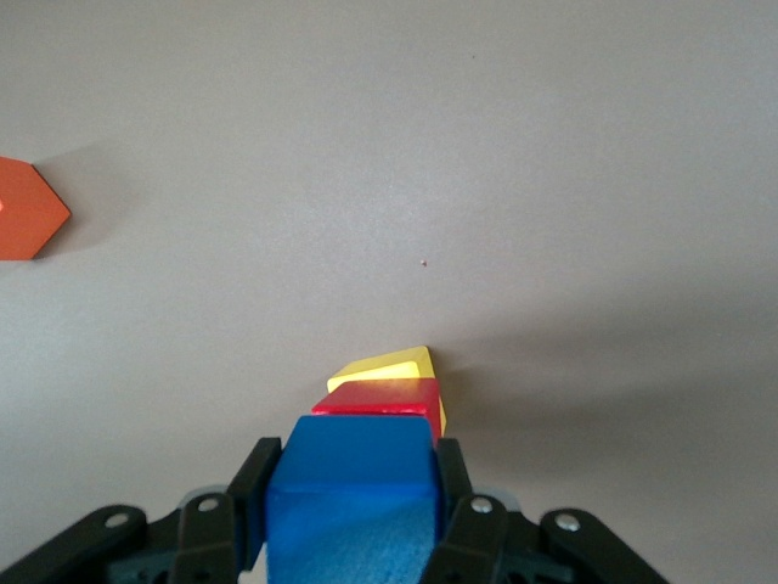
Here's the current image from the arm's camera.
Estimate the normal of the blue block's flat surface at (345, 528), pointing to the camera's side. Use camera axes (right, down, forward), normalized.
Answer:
(-0.06, -0.02, -1.00)
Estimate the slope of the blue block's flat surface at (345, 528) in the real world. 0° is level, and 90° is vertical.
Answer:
9°
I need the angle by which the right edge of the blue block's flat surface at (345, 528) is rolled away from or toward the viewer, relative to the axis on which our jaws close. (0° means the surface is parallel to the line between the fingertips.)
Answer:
4° toward
